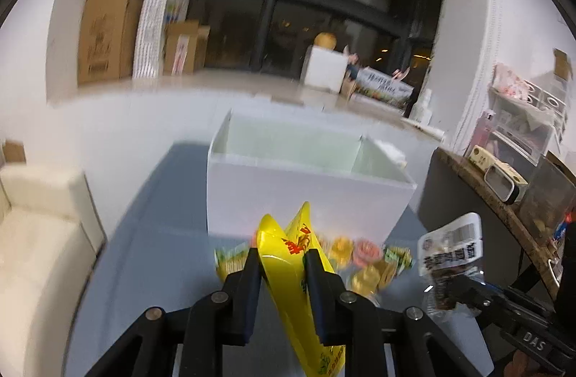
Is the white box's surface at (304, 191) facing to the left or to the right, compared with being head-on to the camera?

Right

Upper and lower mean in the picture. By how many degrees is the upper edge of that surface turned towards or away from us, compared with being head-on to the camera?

38° towards

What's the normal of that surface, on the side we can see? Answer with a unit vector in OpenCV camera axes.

x=0.11, y=0.59, z=-0.80

